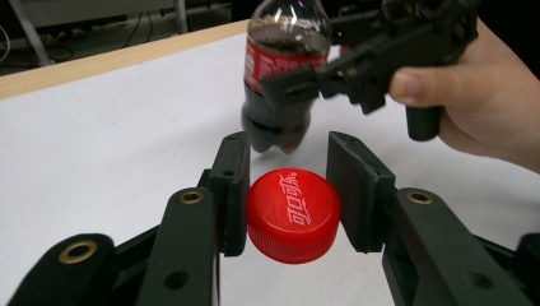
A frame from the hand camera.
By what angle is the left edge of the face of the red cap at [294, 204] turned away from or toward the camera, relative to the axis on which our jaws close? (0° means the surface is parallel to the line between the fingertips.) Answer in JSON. {"direction": "toward", "degrees": 3}
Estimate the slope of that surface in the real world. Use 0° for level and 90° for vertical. 6 degrees.
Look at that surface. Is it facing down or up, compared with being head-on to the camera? Up.
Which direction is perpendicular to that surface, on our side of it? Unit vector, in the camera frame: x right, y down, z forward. [0.05, -0.75, -0.66]
